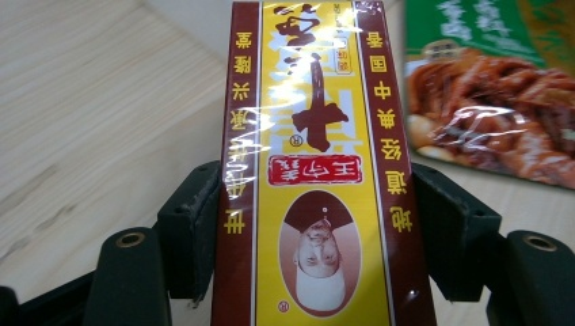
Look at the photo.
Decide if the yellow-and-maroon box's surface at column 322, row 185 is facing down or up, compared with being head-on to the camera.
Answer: up
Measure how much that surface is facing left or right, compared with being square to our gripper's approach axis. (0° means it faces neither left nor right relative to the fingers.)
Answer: 0 degrees
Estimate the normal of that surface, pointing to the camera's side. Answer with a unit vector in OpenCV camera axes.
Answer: x=0.00, y=-0.34, z=-0.94
